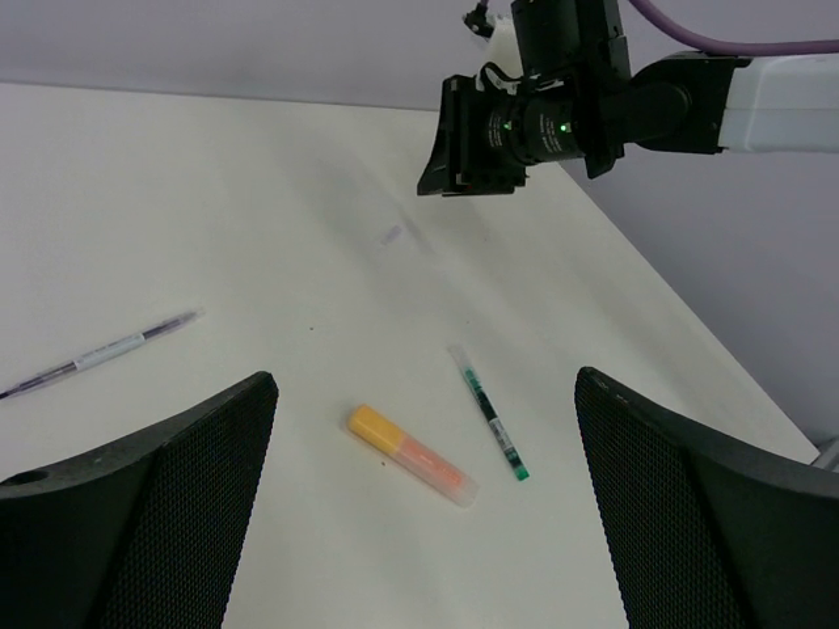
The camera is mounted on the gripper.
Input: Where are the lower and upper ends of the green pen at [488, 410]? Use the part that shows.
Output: [524, 479] and [454, 344]
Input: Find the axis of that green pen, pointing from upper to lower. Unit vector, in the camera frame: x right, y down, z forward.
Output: [0.38, 0.77, -0.52]
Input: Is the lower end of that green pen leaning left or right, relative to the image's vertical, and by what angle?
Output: right by 27°
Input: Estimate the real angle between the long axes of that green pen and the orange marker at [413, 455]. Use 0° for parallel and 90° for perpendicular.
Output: 42°
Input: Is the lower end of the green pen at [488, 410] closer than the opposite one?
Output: yes
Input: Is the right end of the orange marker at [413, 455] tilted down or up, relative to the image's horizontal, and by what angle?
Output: down by 35°
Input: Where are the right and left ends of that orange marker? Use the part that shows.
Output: [475, 498] and [353, 414]
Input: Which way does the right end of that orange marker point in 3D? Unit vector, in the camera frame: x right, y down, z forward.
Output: [0.82, 0.58, 0.02]
